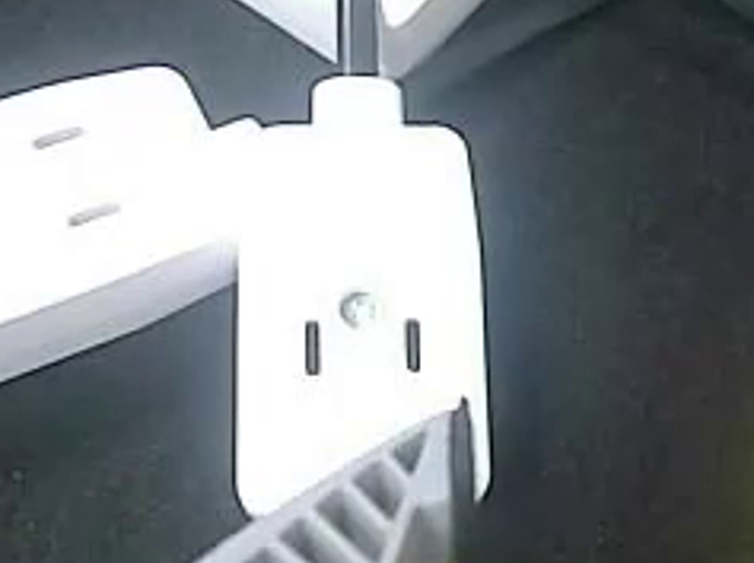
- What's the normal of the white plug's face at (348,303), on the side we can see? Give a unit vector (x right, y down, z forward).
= [-0.05, -0.35, -0.93]
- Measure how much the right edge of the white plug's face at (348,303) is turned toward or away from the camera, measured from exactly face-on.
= Toward by 4 degrees
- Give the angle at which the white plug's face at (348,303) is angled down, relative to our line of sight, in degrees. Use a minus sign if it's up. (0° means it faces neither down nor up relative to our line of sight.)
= -20
